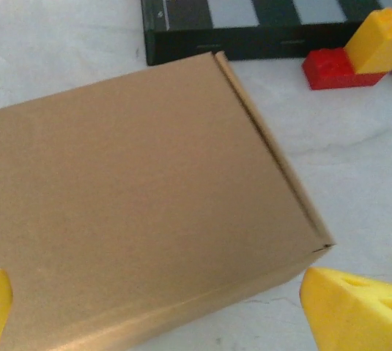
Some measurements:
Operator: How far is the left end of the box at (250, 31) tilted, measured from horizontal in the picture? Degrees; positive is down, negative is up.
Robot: 2
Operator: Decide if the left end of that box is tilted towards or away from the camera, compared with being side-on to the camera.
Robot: towards
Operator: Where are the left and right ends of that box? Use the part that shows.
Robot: (143, 35) and (385, 25)
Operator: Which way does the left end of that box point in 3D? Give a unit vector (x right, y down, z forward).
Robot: (-0.98, 0.06, -0.18)
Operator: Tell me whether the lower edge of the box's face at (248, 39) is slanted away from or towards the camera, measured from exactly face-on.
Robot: away
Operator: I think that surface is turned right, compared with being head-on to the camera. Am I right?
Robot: yes
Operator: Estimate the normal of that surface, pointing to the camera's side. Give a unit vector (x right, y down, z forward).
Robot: (0.14, 0.89, -0.44)
